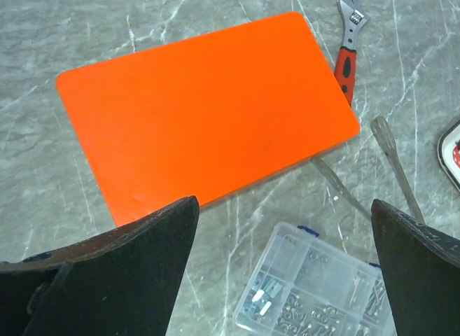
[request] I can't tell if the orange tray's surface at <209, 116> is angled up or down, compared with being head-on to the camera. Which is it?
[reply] Up.
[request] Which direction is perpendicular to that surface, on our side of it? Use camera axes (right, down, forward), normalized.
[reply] (0.05, -0.22, -0.97)
